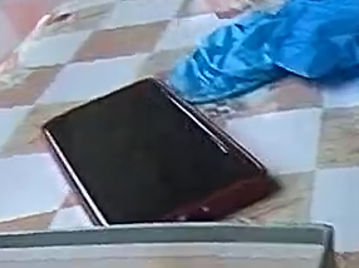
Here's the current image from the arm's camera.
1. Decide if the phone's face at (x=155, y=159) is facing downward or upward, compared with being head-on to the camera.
Up
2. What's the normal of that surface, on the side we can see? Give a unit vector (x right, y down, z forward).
(-0.23, -0.88, -0.42)
